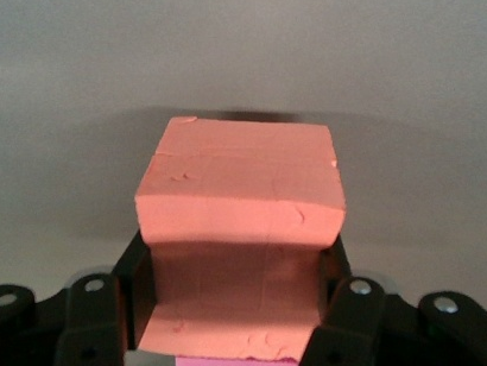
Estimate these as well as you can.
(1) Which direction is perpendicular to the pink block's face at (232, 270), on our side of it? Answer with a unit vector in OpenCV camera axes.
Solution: [-0.05, 0.53, -0.85]
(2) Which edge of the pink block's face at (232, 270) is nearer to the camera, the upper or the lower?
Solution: Upper.
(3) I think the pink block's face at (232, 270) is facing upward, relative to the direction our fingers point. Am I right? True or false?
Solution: False.
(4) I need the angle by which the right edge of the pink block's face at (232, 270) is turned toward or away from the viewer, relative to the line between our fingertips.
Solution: 0°.
